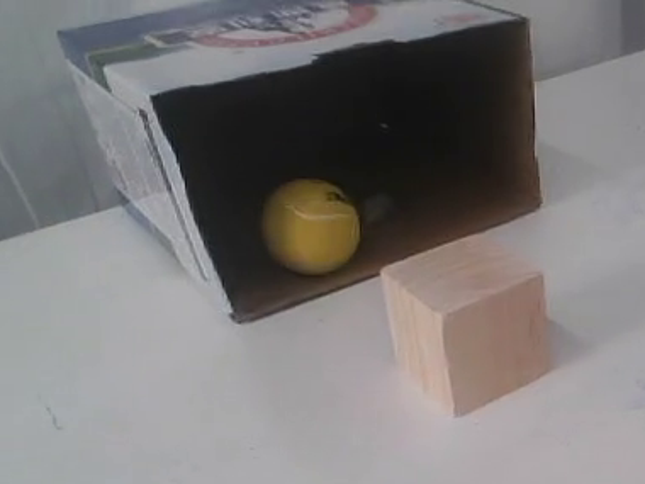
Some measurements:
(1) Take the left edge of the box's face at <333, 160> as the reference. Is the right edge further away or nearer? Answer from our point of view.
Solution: further away
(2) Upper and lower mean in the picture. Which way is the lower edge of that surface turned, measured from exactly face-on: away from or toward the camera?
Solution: away
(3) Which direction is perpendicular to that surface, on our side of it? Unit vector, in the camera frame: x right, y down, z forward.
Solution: (0.44, 0.29, -0.85)
